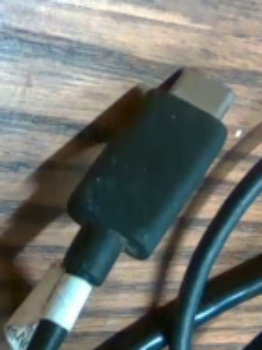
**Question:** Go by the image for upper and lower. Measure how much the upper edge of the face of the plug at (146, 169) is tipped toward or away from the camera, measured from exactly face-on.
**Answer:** Away from the camera by 14 degrees

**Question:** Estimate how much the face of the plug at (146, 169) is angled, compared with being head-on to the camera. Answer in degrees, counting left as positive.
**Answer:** -11

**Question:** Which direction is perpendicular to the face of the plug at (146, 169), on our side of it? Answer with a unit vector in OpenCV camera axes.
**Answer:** [0.17, -0.23, -0.96]

